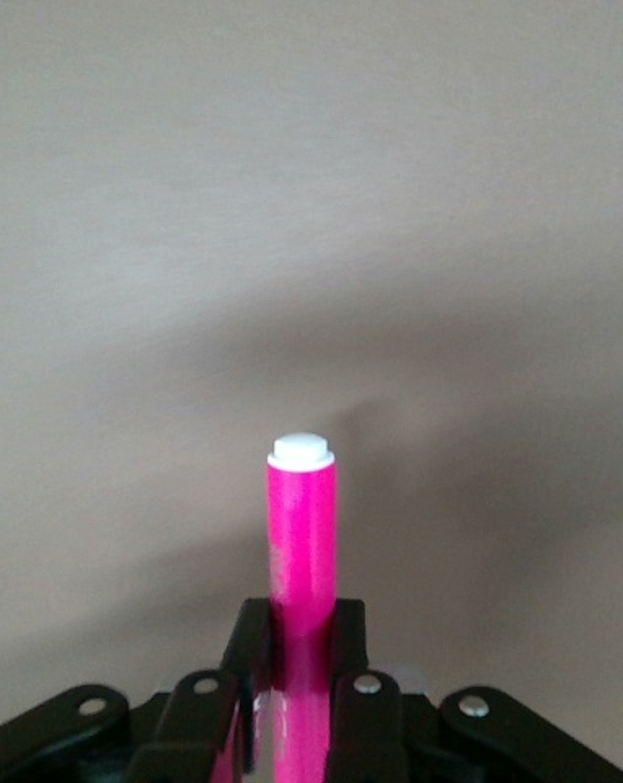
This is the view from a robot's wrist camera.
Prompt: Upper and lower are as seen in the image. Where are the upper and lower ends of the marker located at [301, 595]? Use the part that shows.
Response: [302, 433] and [301, 782]

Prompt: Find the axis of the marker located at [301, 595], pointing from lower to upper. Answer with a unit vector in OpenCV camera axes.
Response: (0.01, -0.98, -0.18)

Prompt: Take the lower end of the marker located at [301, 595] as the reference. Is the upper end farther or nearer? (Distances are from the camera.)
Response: Nearer.

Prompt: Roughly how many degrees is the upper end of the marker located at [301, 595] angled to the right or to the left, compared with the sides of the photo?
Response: 0 degrees.

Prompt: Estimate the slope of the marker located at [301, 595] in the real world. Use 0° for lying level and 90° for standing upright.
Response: 0 degrees.

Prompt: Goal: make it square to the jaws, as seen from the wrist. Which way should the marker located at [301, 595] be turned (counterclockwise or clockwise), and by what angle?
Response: Turn it 2 degrees CCW.

